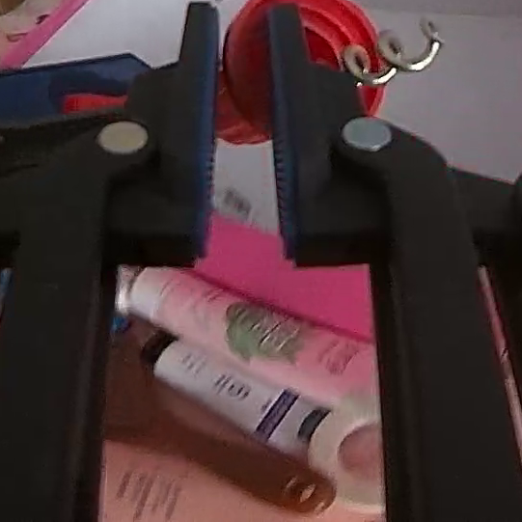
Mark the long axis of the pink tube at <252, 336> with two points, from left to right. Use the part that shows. <126, 273> and <384, 385>
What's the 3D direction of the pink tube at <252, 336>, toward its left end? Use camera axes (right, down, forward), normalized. [-0.85, -0.37, 0.38]
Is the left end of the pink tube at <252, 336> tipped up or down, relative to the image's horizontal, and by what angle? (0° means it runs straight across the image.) Up by 23 degrees
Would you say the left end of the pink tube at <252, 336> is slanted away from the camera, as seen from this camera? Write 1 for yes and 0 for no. 1
